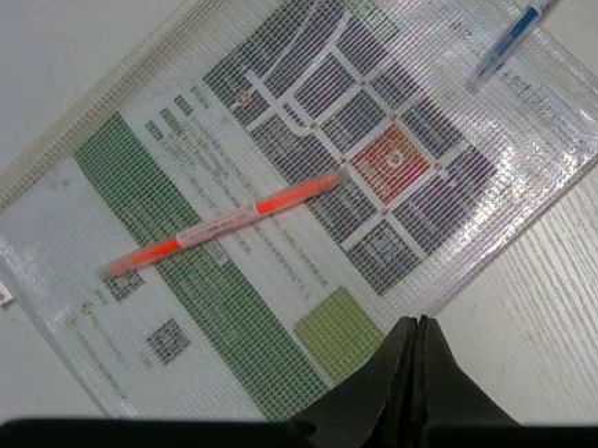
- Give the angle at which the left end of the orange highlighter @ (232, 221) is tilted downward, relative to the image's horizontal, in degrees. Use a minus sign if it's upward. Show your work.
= Ends: left (100, 275); right (348, 173)
Result: 22
